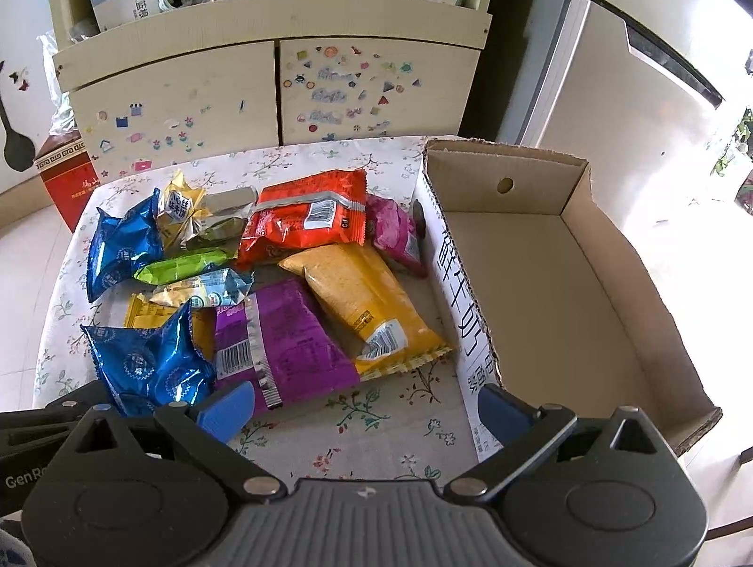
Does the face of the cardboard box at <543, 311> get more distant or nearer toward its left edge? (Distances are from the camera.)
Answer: nearer
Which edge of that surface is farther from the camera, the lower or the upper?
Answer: upper
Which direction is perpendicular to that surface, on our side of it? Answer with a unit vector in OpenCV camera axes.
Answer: [0.09, -0.58, -0.81]
